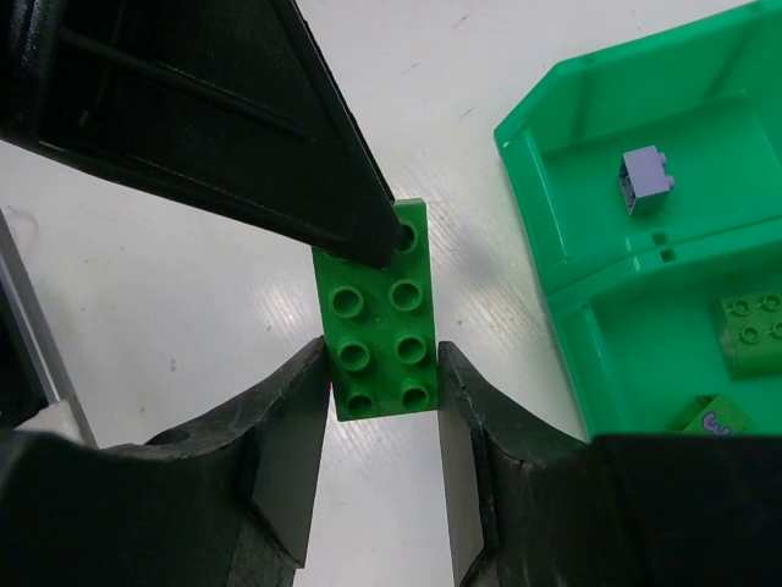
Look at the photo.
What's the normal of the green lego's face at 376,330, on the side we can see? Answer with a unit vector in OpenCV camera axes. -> x=0.02, y=0.32, z=-0.95
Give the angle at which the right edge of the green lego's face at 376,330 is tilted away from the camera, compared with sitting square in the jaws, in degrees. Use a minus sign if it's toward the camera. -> 3
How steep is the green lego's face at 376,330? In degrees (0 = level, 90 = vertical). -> 36 deg
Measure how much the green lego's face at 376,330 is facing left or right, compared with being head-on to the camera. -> 0 deg
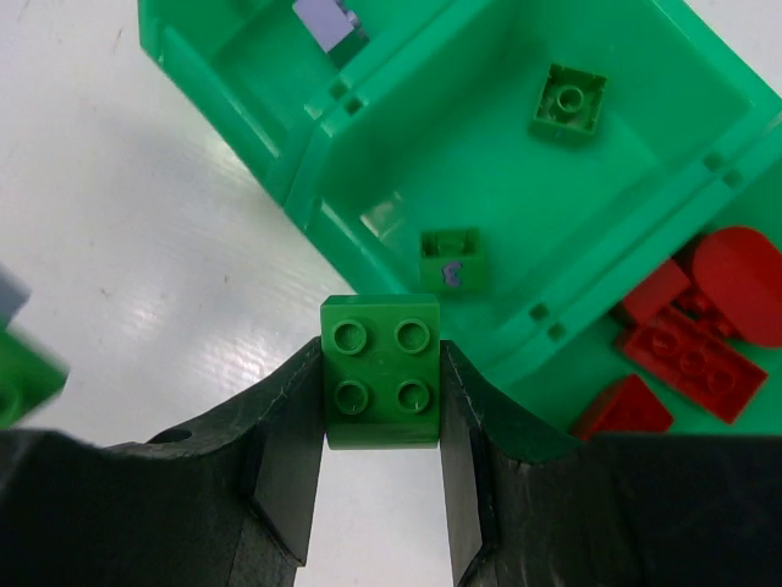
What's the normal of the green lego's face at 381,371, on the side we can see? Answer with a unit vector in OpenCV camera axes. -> x=-0.04, y=0.05, z=-1.00
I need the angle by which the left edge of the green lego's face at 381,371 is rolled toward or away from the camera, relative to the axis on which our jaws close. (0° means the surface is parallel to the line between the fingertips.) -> 1 deg away from the camera
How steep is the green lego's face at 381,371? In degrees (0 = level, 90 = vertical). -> 5 deg
